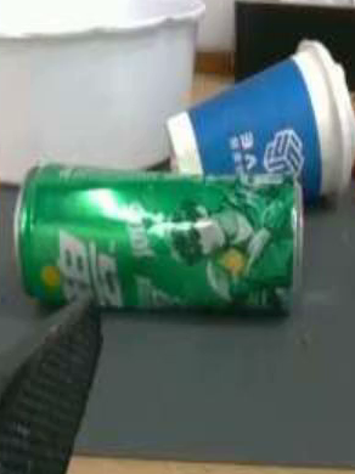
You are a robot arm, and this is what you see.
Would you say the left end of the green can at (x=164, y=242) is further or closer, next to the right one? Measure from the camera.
further
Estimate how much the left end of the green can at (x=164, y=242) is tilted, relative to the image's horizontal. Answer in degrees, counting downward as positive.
-2
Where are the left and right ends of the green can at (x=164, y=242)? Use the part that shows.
(x=14, y=236) and (x=302, y=248)
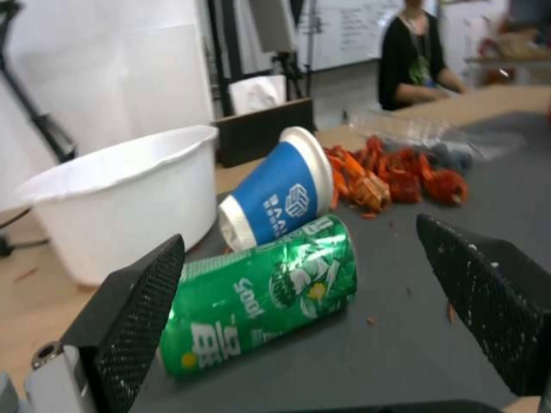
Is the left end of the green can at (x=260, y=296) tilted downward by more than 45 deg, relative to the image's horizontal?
no
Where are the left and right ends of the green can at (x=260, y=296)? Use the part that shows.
(x=158, y=340) and (x=355, y=255)
